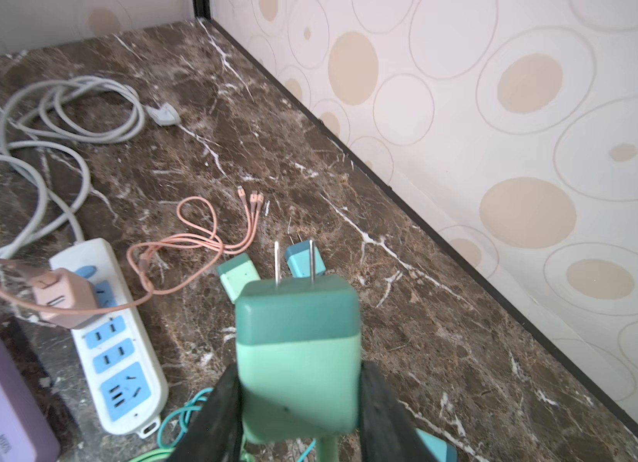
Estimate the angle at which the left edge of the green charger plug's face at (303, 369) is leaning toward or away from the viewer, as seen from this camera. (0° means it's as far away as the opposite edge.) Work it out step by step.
Normal (right, down, forward): [0.11, 0.01, -0.99]
Result: Toward the viewer by 4 degrees.
